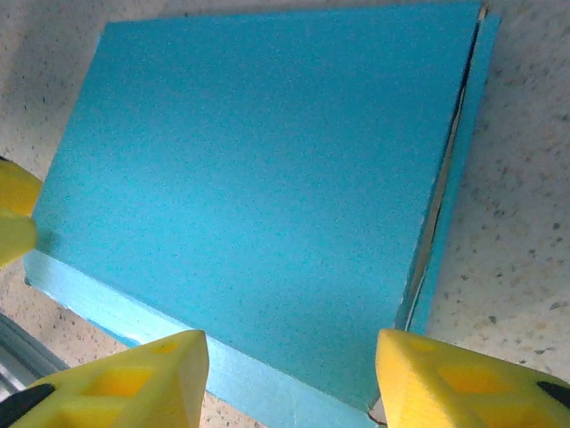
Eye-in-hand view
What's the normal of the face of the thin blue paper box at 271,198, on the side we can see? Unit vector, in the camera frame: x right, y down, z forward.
x=-0.38, y=-0.23, z=-0.89
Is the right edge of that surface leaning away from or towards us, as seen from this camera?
towards us
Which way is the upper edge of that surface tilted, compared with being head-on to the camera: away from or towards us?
away from us
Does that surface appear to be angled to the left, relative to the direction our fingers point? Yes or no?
yes
